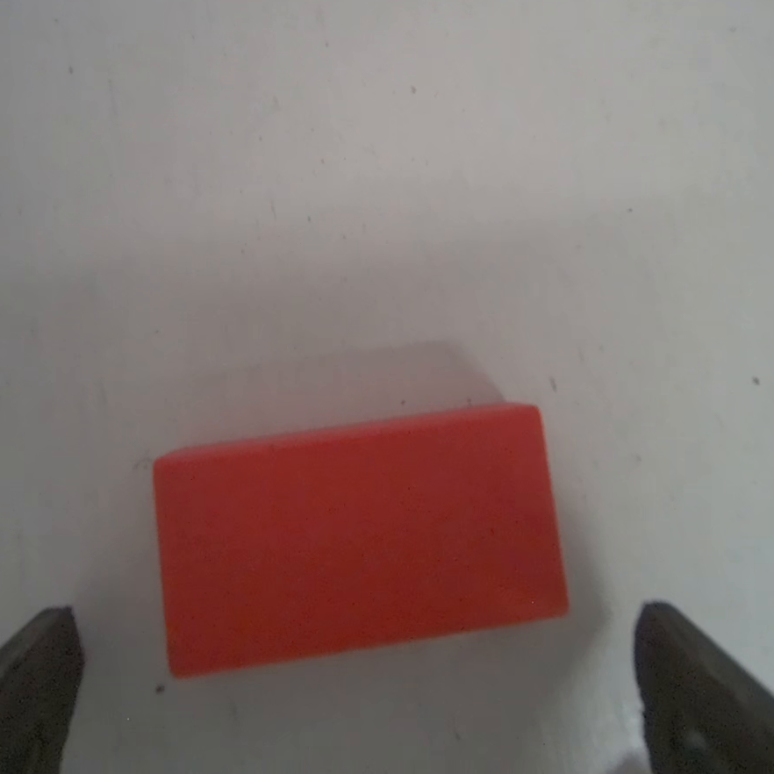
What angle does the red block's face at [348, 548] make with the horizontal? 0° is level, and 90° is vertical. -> 1°.
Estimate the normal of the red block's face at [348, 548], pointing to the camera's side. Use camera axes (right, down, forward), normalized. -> x=0.19, y=0.04, z=-0.98
